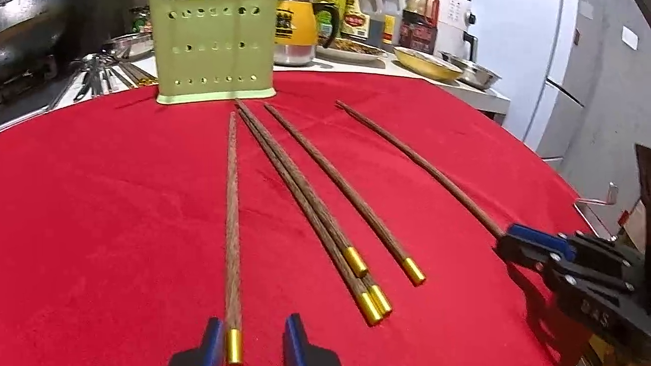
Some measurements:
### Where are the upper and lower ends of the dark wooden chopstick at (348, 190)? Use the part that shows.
(265, 104) and (421, 284)

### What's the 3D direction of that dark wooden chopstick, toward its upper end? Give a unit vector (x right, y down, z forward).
[-0.47, -0.56, 0.68]

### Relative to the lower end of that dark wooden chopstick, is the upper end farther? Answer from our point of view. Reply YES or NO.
YES

